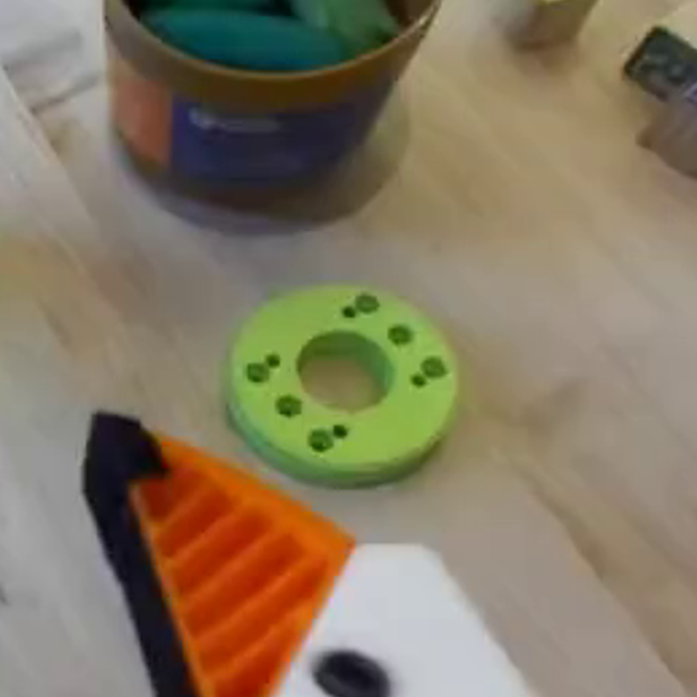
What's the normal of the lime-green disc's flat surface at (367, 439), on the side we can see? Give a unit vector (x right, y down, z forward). x=0.23, y=-0.52, z=-0.82
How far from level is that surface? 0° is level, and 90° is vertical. 1°
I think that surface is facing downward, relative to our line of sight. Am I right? nope
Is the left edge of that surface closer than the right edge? yep
